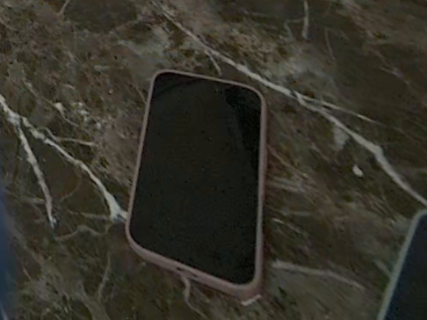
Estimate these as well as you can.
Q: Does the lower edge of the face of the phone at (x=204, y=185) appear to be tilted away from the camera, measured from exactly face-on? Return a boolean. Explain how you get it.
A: Normal (right, down, forward): x=-0.06, y=-0.60, z=-0.80
Result: false
